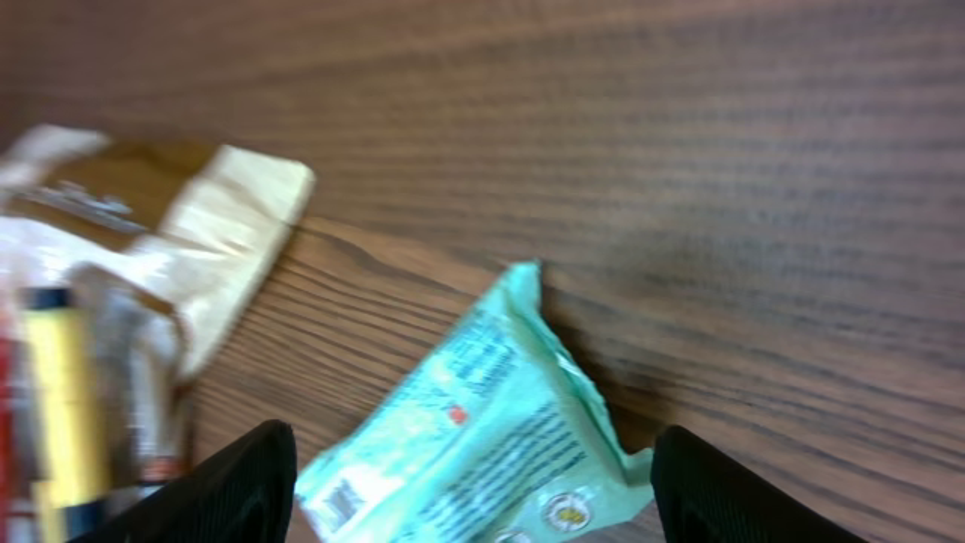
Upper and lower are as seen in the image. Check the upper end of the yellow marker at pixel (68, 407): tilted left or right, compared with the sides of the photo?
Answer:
left
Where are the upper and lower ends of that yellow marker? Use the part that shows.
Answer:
(47, 287) and (88, 531)
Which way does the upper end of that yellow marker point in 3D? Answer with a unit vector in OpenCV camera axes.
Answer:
[-0.11, -0.99, -0.07]
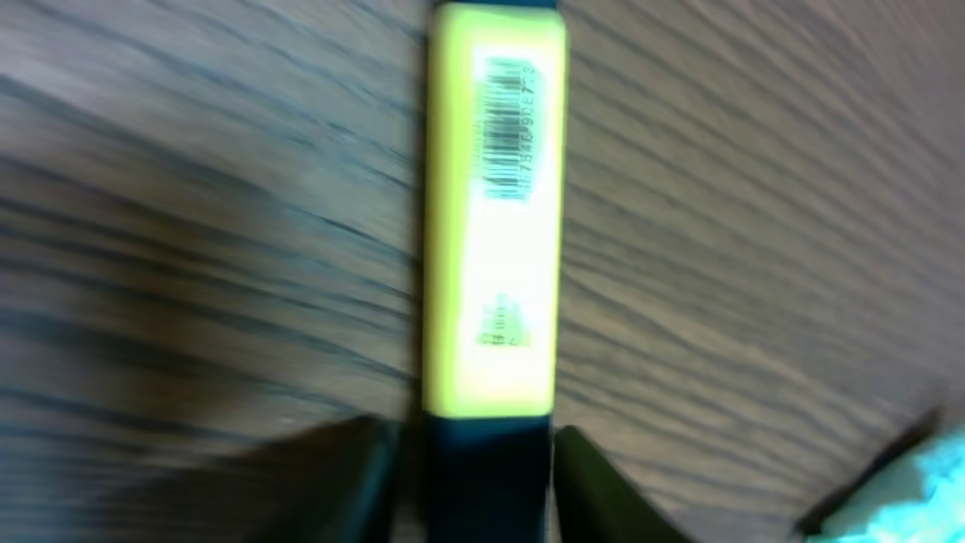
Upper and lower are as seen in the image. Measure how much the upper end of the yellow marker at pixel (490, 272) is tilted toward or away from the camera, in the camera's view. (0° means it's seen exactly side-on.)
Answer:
toward by 6 degrees
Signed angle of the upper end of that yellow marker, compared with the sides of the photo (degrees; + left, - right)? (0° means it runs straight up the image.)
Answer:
-1
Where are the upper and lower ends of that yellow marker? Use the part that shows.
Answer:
(494, 3) and (486, 541)
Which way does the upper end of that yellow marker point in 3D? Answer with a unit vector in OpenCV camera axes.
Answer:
[0.01, -1.00, -0.07]
